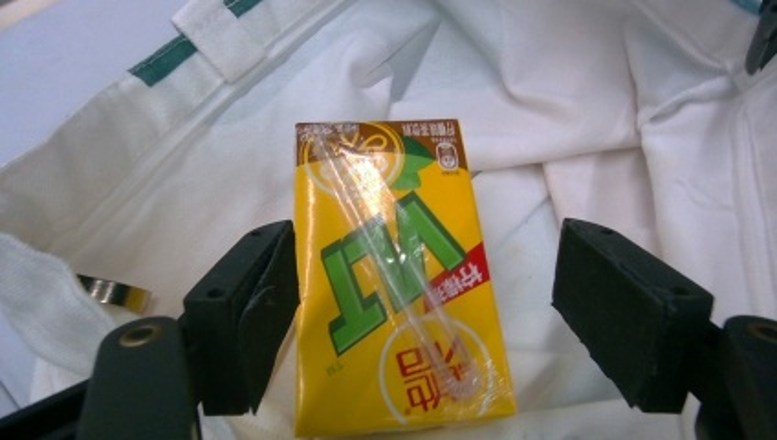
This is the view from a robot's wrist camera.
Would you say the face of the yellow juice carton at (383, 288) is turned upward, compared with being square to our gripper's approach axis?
Yes

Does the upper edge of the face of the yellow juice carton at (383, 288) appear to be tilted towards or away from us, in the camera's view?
Away

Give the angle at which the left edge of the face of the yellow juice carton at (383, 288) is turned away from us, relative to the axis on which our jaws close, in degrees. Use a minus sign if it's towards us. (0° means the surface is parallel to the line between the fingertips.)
-5

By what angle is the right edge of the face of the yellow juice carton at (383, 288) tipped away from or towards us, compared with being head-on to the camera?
Away by 4 degrees

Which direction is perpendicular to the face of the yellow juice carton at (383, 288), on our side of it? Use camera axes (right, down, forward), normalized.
[0.08, -0.42, -0.90]

